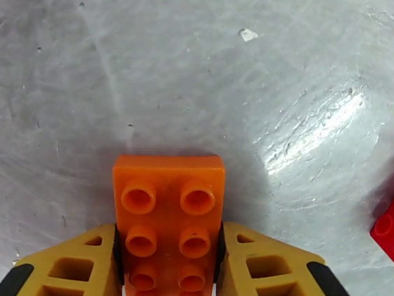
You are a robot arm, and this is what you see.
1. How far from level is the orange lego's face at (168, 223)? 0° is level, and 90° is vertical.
6 degrees.
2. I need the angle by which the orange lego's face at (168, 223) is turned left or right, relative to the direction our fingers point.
Left by 2 degrees.
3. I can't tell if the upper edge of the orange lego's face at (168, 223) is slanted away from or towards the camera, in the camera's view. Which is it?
Towards.
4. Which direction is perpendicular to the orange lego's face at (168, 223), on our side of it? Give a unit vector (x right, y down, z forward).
[0.07, 0.24, -0.97]
